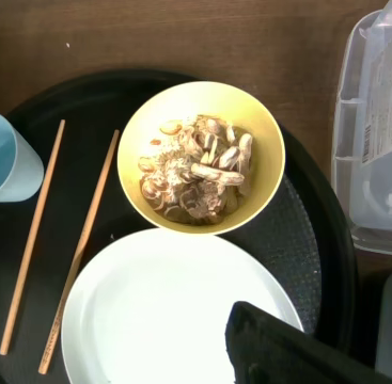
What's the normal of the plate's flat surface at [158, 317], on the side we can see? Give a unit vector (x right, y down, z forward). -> (0.02, -0.13, -0.99)
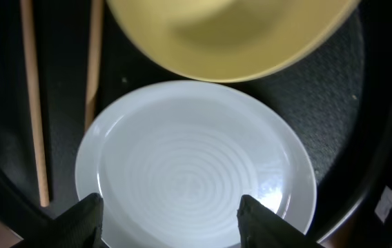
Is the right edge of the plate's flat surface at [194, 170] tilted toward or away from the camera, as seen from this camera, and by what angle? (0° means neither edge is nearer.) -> 6° toward
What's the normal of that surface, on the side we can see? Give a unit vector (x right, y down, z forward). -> (-0.07, 0.34, -0.94)
